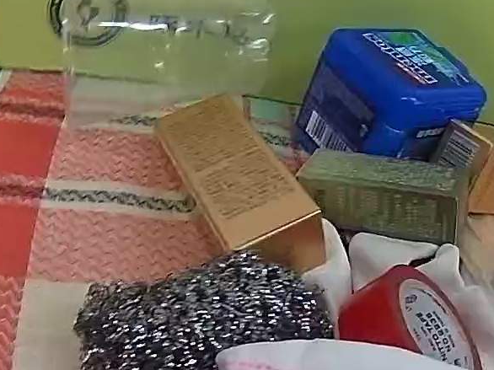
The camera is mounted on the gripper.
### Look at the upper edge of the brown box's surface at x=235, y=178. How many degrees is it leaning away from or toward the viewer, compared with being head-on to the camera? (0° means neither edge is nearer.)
away from the viewer by 48 deg

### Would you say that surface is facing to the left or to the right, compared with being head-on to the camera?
to the left

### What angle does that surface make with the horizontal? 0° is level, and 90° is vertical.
22 deg

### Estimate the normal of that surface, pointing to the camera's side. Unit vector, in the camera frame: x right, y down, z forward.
x=-0.17, y=-0.72, z=-0.67

